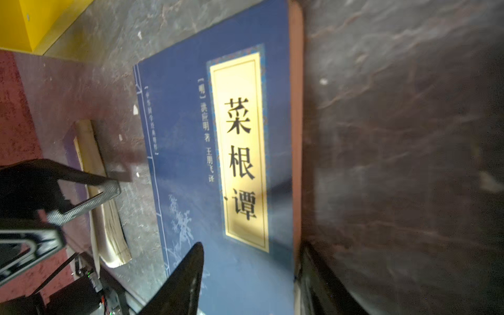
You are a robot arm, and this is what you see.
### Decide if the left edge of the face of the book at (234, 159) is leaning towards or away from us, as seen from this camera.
Away.

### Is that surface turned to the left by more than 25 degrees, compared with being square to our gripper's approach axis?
Yes.

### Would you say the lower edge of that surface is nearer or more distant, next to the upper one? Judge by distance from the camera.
More distant.

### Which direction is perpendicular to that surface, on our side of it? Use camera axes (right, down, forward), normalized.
(-0.56, 0.21, -0.80)

